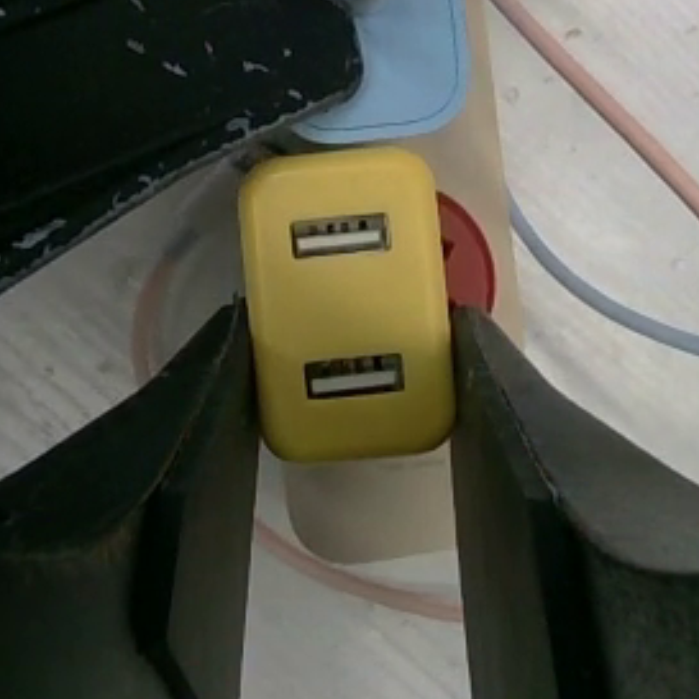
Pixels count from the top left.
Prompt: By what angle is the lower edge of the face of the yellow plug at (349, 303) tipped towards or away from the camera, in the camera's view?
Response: 6° away.

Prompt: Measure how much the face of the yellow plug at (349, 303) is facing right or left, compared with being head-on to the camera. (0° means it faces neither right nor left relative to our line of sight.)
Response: 2° right.

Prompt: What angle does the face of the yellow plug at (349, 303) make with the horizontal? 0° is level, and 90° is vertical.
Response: 5°.

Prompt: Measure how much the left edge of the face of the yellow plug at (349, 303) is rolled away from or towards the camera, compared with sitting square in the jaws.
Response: 3° towards.

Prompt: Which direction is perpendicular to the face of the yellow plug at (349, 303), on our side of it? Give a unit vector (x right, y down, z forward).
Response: [0.04, 0.14, -0.99]

